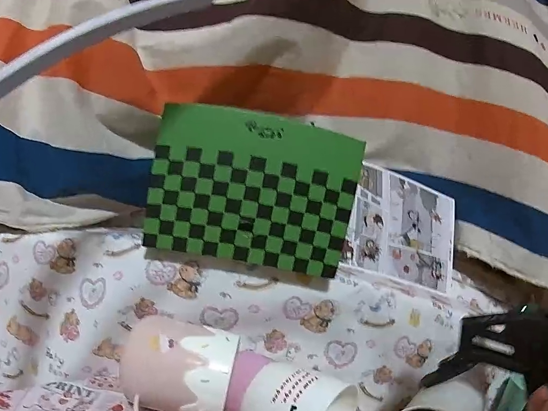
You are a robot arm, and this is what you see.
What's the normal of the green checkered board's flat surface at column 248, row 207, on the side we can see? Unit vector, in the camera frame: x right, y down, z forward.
x=0.11, y=0.03, z=-0.99
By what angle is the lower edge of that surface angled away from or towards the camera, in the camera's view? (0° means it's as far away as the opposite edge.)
2° away
